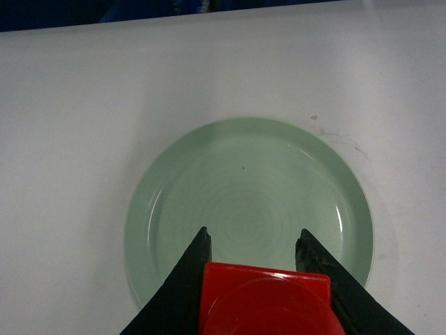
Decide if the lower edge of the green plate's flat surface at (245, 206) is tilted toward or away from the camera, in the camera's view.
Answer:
Toward.
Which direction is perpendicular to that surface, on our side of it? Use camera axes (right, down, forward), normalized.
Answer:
(-0.14, -0.45, -0.88)
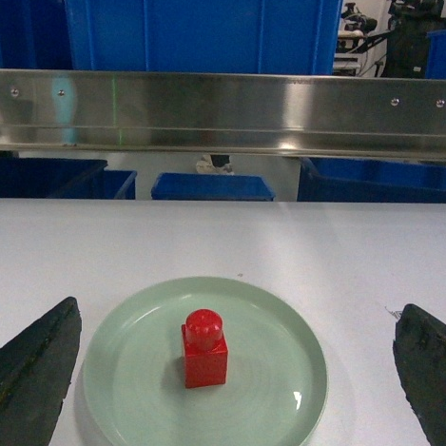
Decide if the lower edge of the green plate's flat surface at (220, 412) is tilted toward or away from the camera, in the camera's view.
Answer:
Toward.
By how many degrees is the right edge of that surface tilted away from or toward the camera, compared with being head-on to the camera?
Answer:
Away by 3 degrees.
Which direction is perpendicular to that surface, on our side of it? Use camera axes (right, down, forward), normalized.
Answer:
(0.04, -0.85, -0.52)
